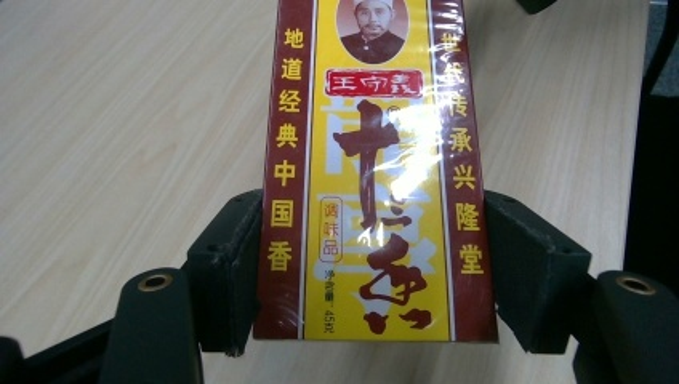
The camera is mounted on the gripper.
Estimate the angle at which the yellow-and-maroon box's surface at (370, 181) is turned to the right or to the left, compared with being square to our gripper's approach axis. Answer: right by 1°
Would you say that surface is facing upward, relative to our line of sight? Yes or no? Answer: yes
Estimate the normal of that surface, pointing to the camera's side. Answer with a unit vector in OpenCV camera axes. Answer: [0.01, -0.27, -0.96]
